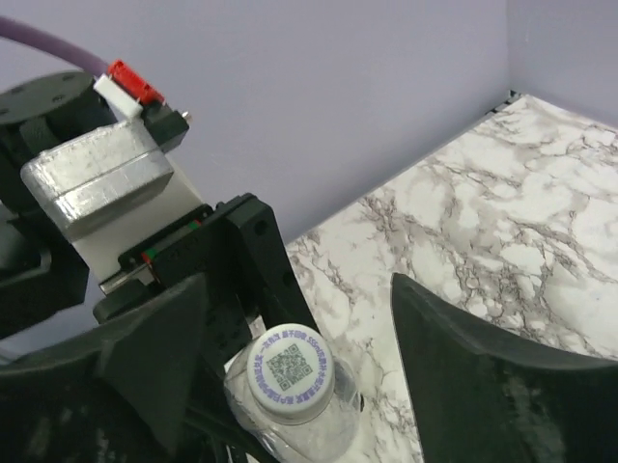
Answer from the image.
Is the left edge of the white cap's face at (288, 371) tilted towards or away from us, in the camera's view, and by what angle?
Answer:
3 deg away from us.
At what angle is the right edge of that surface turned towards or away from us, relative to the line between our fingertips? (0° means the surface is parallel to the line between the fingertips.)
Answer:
1 deg away from us.
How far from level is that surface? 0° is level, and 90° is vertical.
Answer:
26 deg.
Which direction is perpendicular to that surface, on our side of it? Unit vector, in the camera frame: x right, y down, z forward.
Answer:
x=0.00, y=-0.47, z=-0.88
